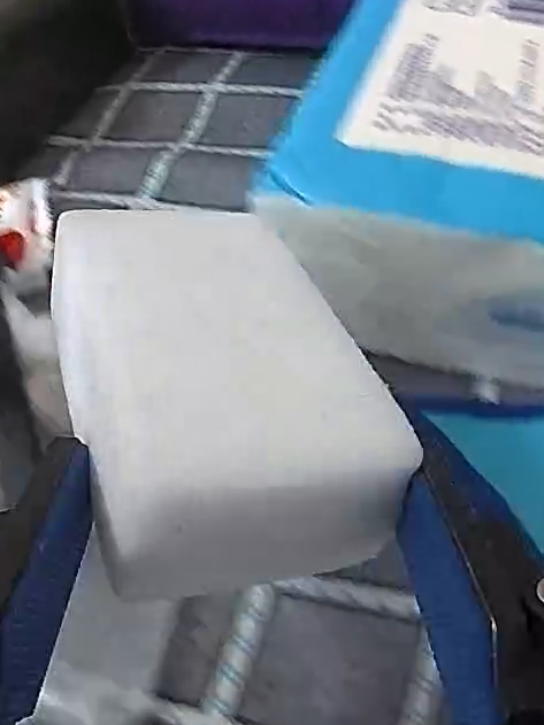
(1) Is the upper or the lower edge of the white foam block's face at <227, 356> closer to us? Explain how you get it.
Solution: Normal (right, down, forward): x=0.09, y=-0.73, z=-0.68
Result: lower
